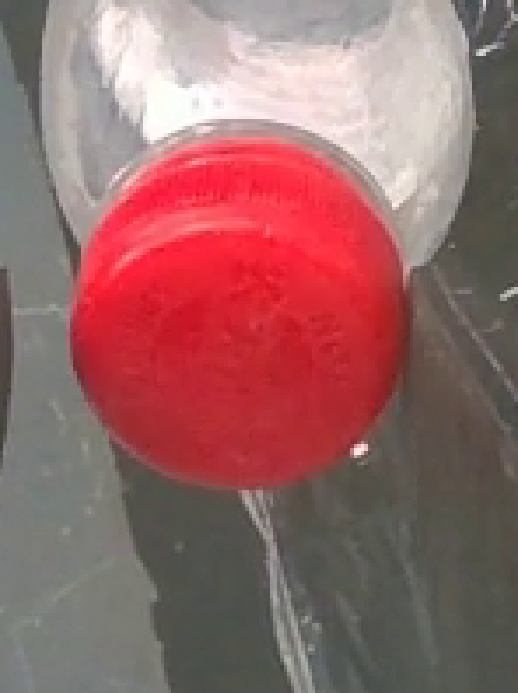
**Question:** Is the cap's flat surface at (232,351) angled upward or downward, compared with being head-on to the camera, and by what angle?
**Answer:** 27° down.

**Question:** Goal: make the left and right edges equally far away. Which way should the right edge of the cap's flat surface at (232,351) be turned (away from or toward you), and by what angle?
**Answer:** Turn it 2° away from me.

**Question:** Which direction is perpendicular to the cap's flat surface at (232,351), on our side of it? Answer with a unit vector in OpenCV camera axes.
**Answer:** [-0.02, 0.46, -0.89]

